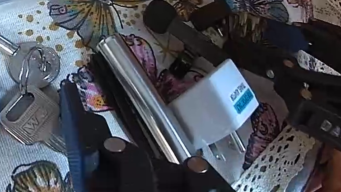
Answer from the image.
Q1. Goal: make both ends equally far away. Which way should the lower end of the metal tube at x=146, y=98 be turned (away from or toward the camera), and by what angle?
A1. turn it away from the camera by 5 degrees

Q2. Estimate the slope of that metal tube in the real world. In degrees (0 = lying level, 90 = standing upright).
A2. 1 degree

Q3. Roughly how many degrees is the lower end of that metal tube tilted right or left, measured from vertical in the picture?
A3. right by 31 degrees

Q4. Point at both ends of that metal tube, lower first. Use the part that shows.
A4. x=183, y=161 and x=107, y=36

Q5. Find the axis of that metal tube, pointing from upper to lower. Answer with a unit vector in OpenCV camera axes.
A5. (0.55, 0.83, -0.04)

